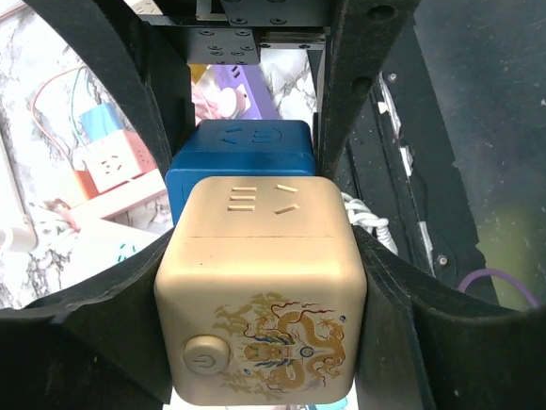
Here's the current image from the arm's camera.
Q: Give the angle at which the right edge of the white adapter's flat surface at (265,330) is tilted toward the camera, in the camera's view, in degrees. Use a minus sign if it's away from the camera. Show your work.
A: Normal (right, down, forward): x=-0.01, y=0.46, z=-0.89
Result: 1
